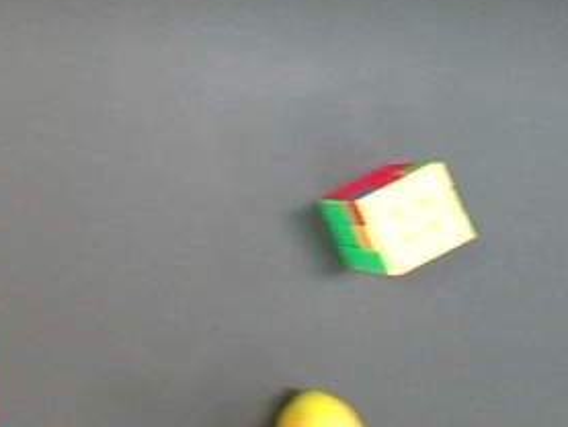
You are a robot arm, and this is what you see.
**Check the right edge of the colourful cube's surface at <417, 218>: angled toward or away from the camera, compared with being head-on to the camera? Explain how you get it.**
Normal (right, down, forward): (0.37, 0.04, -0.93)
Result: away from the camera

